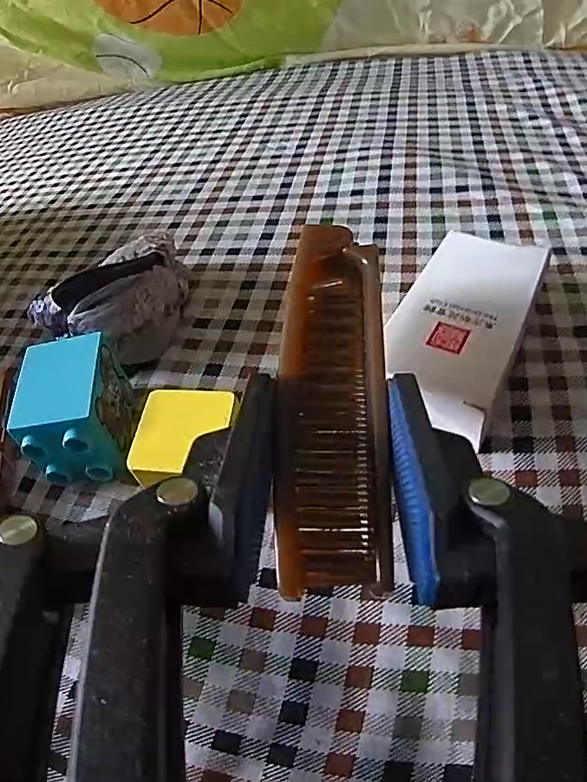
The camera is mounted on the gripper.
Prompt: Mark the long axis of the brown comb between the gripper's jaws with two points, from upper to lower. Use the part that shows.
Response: (328, 225) and (336, 599)

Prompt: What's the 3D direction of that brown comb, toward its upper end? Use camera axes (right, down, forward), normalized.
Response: (0.02, -0.90, 0.44)

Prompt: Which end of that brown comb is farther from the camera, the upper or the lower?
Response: upper

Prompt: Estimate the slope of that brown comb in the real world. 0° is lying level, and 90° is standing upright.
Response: 12 degrees

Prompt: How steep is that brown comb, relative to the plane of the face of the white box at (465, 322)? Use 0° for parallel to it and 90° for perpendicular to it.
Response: 12 degrees

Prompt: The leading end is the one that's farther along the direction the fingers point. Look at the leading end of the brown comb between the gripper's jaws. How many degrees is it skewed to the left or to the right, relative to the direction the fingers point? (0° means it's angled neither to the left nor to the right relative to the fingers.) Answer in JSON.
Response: {"direction": "left", "degrees": 1}

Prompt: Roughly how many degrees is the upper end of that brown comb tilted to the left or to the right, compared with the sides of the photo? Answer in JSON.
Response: {"direction": "left", "degrees": 1}

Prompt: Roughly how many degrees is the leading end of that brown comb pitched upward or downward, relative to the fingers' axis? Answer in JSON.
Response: {"direction": "up", "degrees": 34}

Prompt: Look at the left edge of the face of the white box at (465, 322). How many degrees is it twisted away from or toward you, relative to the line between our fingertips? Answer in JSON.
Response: {"direction": "away", "degrees": 8}

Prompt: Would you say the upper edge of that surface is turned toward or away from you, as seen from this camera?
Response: away

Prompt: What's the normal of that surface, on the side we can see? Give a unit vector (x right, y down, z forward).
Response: (-0.17, -0.61, -0.77)

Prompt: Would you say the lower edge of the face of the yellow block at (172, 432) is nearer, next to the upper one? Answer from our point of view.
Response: yep

